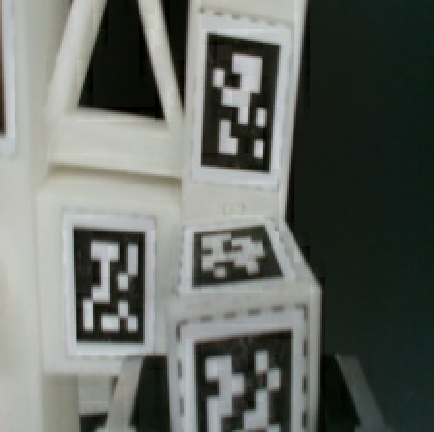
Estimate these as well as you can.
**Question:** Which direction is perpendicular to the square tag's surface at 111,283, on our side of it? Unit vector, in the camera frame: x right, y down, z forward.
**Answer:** [0.06, 0.26, -0.96]

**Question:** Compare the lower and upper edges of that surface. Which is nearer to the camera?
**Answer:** the upper edge

